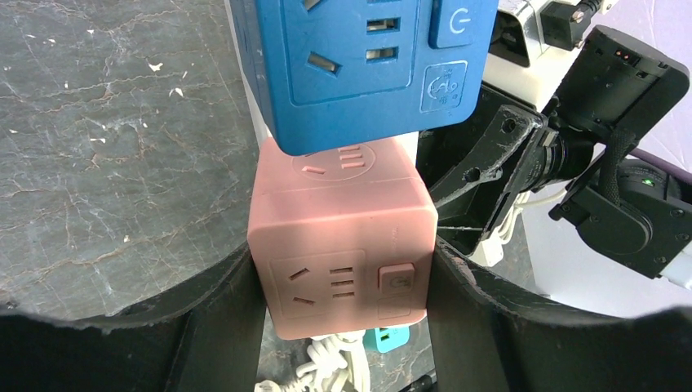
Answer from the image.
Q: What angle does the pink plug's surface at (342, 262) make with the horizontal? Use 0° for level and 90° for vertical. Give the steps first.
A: Normal (right, down, forward): x=0.11, y=0.47, z=-0.87
Up: x=0.63, y=-0.16, z=-0.76
Result: 49°
